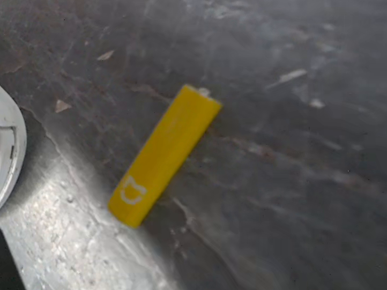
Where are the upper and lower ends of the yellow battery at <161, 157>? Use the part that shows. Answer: <204, 93> and <119, 220>
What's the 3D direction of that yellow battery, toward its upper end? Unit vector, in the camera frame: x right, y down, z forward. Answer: x=0.55, y=-0.83, z=-0.12
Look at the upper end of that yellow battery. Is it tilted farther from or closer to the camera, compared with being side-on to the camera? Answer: Closer to the camera
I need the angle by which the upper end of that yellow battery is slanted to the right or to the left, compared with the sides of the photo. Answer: 34° to the right
